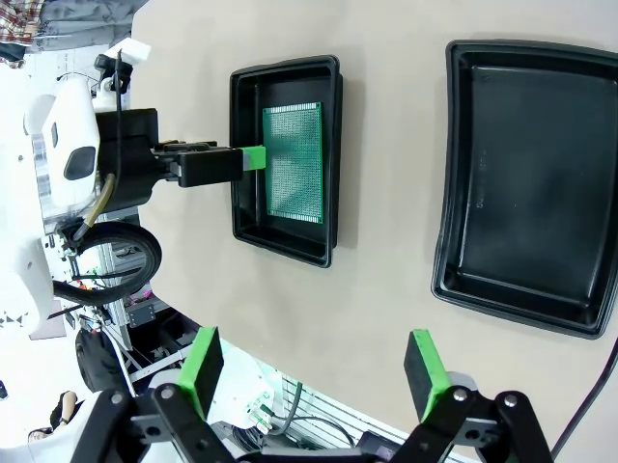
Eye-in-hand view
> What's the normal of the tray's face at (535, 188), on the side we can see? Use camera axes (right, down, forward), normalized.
(-0.62, 0.21, -0.75)
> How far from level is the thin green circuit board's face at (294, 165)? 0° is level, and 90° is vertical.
0°.
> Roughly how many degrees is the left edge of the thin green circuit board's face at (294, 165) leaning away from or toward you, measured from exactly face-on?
42° away.
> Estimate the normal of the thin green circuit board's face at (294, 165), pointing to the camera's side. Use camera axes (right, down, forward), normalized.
(-0.64, 0.22, -0.74)
